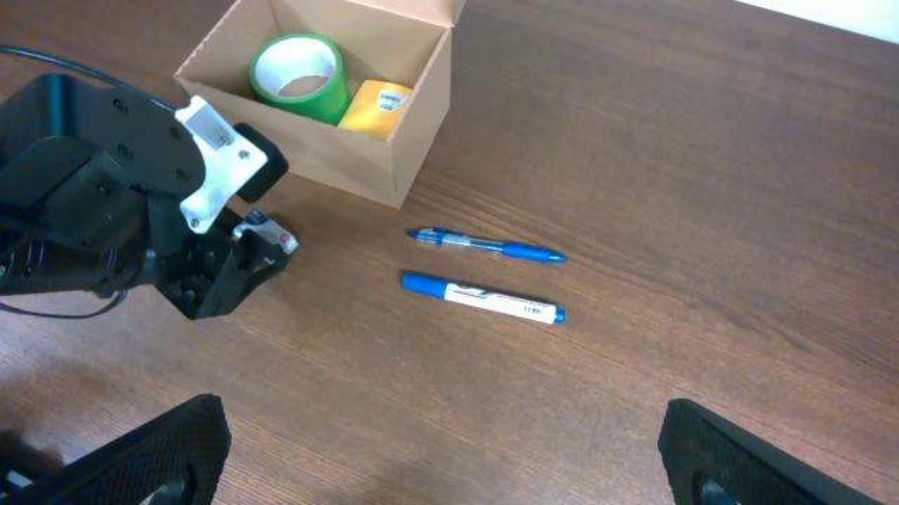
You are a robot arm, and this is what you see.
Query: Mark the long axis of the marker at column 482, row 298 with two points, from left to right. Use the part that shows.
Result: column 402, row 280 and column 565, row 317
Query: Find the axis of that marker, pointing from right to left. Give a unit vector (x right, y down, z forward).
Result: (-0.97, -0.21, 0.07)
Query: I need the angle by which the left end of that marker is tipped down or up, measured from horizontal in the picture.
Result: Up by 13°.
